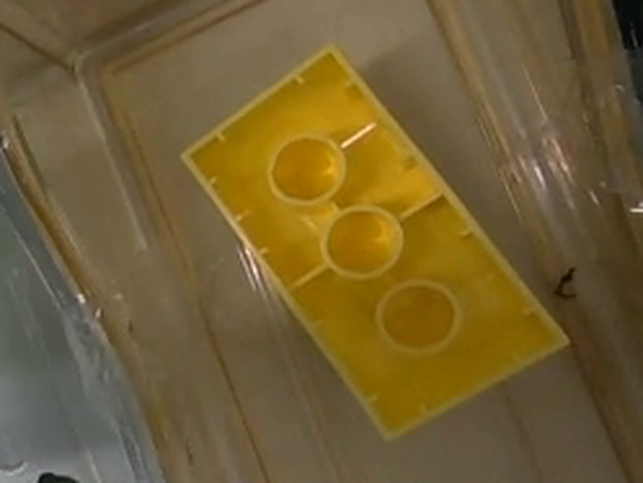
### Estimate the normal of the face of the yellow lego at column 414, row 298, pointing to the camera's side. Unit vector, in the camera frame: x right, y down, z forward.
(-0.09, -0.05, -0.99)

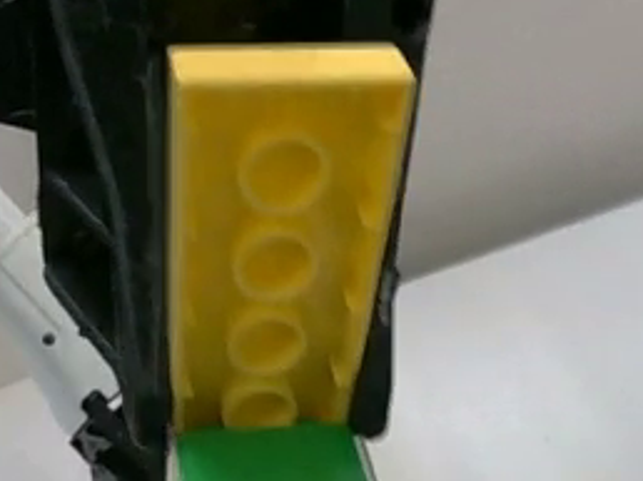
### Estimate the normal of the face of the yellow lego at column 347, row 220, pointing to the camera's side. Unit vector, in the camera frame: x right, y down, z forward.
(0.20, 0.51, -0.84)

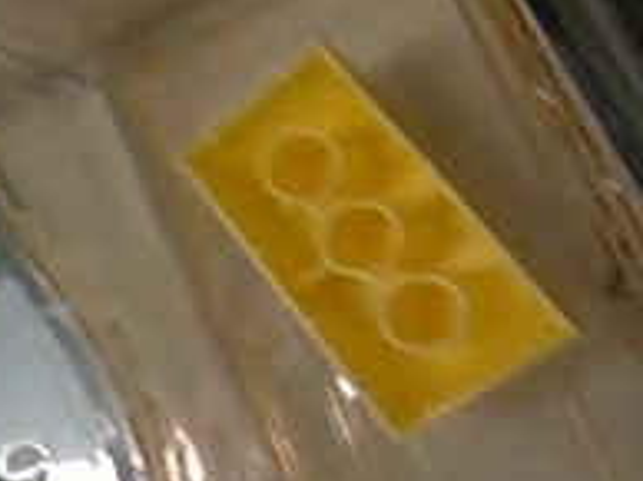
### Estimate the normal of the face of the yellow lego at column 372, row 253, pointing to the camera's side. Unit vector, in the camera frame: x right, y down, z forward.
(-0.32, -0.08, -0.95)

